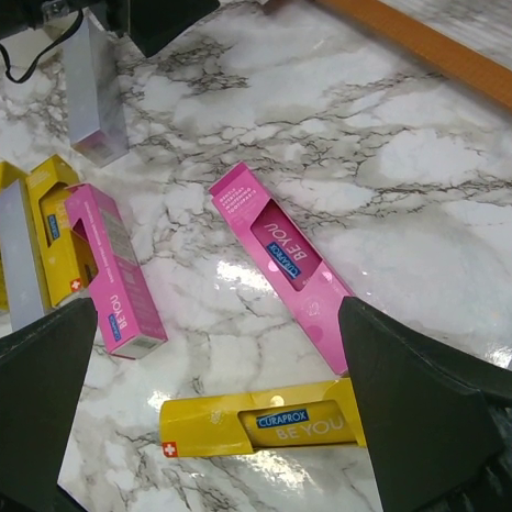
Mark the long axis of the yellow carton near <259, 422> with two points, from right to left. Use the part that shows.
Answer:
<359, 409> and <160, 434>
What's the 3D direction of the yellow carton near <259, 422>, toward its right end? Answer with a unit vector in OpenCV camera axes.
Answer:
(0.96, -0.22, -0.20)
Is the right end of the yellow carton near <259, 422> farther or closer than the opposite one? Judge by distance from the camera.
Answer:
closer
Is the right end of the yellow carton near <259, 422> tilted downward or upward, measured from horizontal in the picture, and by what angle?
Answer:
upward by 7°
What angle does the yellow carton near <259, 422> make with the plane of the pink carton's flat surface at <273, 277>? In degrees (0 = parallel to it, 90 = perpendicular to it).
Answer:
8°
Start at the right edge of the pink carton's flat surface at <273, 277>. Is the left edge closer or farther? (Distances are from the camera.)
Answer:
farther
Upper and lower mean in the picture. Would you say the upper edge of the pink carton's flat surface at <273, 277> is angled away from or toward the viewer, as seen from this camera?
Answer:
away from the viewer
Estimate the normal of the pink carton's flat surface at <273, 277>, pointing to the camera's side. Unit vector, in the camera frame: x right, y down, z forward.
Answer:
(-0.40, -0.29, -0.87)
